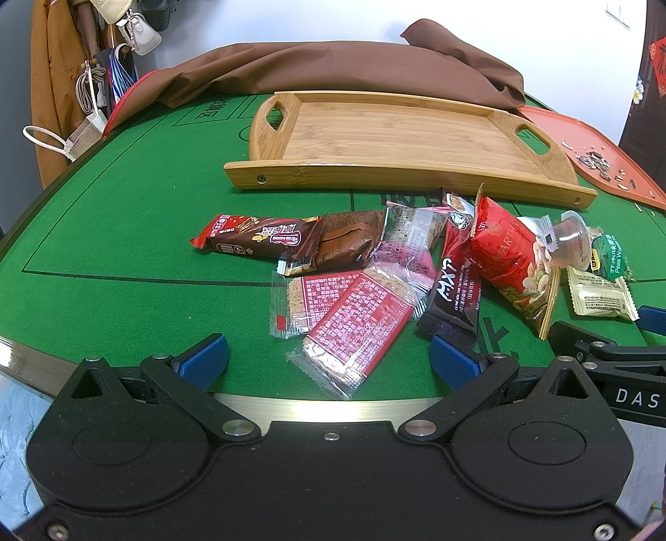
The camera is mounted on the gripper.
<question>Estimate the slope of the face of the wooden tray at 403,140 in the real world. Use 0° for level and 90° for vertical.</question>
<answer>1°</answer>
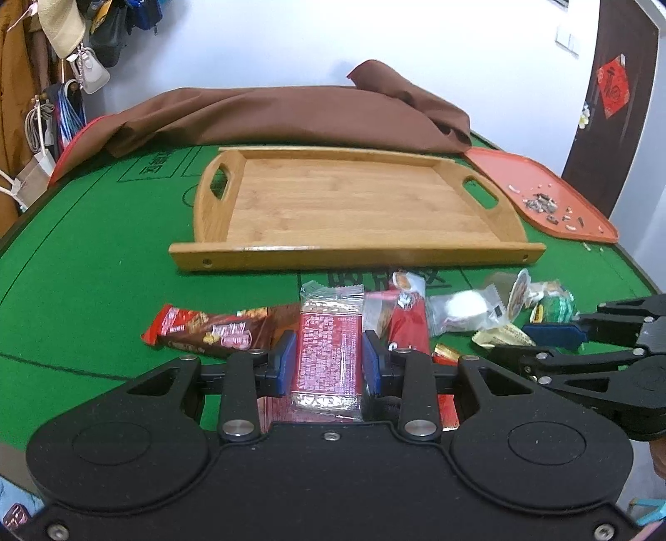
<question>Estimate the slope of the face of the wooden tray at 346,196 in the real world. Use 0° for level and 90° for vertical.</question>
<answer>1°</answer>
